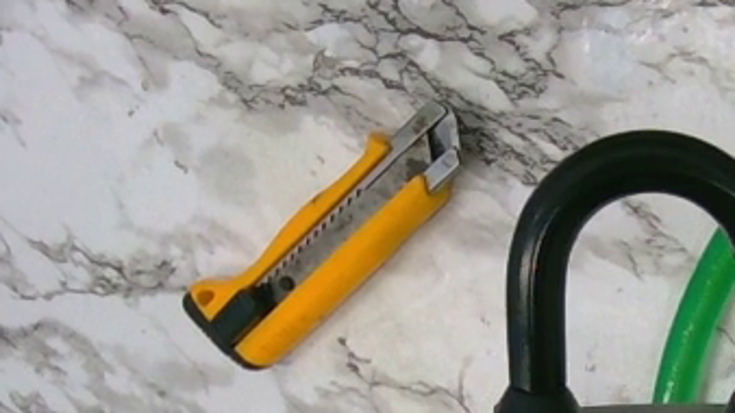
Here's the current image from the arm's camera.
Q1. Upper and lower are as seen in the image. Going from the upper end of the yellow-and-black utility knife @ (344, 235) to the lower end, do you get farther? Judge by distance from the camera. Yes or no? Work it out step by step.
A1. Ends: lower (227, 354); upper (458, 120)
Axis, upper to lower (right, down, forward): (-0.57, 0.59, 0.58)
Result: Yes

